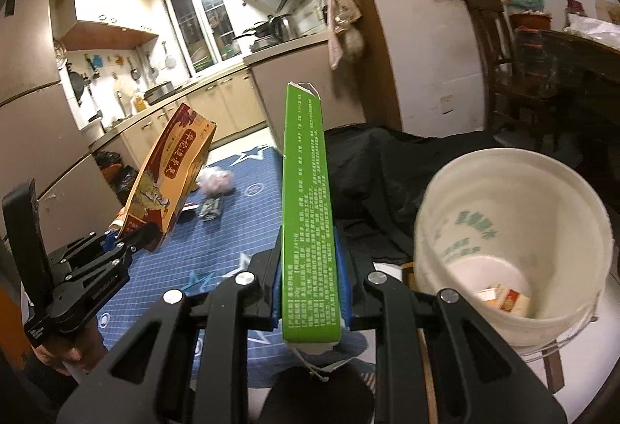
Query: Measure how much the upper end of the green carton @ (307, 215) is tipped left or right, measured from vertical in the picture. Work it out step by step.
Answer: Ends: upper (302, 82); lower (314, 346)
Result: Left by 3 deg.
